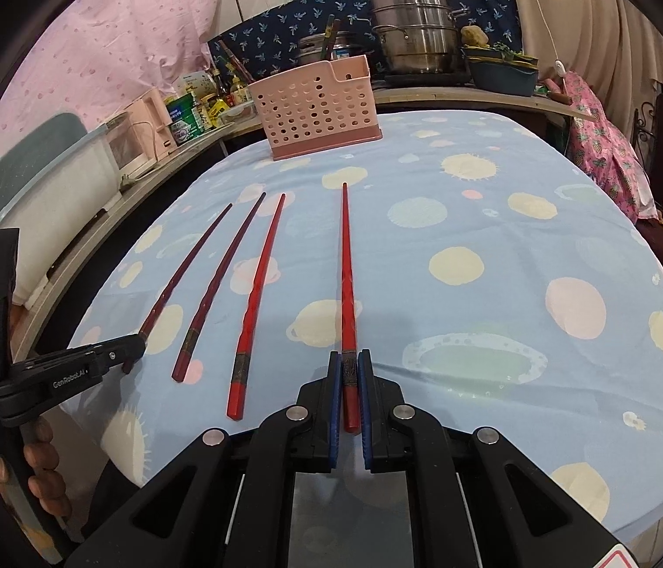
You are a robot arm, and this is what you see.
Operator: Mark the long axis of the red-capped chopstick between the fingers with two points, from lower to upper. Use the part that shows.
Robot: [351, 432] and [344, 182]
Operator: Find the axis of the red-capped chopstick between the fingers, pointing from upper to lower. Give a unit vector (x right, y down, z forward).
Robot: (-0.02, 0.68, -0.74)
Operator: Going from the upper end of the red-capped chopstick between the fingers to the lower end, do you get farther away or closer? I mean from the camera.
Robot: Closer.
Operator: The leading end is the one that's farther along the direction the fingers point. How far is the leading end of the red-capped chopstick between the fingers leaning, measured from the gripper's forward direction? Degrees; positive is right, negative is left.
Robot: -2
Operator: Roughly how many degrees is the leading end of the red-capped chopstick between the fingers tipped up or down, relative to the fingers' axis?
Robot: 30° up.
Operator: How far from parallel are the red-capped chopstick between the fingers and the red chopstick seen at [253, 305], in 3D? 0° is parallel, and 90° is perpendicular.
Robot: 3°.
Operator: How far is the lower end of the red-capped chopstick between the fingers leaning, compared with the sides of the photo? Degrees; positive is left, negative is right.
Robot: -2
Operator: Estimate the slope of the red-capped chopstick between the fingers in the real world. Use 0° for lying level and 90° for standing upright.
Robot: 3°.
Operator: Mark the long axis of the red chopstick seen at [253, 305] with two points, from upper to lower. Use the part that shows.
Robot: [283, 193] and [233, 419]
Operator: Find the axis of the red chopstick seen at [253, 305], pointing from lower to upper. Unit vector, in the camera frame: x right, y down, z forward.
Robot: (-0.02, -0.70, 0.72)
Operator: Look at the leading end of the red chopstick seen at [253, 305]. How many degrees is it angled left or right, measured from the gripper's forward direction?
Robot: 5° left.
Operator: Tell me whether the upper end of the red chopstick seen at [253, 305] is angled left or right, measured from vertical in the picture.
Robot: Right.
